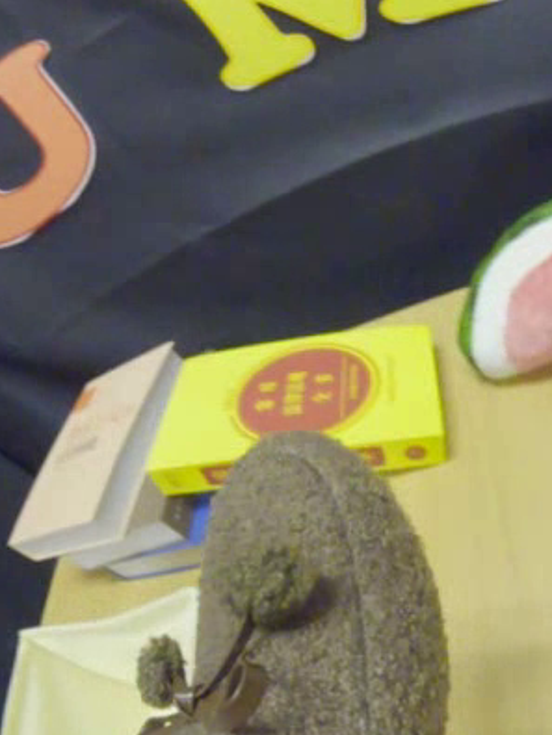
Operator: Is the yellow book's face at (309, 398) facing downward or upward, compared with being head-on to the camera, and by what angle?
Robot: up by 47°
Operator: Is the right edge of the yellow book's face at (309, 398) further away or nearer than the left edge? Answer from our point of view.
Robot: nearer
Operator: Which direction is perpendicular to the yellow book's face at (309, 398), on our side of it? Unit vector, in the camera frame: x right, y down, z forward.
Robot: [-0.27, -0.75, -0.60]
